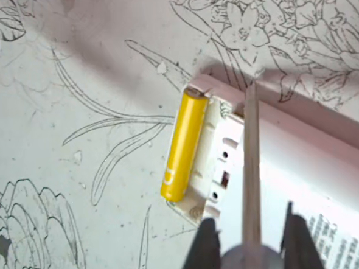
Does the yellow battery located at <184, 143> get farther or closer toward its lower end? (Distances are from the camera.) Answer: Farther
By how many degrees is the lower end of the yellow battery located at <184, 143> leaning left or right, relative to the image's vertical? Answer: Left by 13°
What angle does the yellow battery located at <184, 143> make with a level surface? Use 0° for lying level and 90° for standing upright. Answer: 2°
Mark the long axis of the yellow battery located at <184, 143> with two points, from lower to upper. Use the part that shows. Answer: <171, 201> and <196, 89>
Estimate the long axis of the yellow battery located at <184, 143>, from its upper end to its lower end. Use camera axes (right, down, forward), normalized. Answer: [-0.20, 0.88, 0.43]
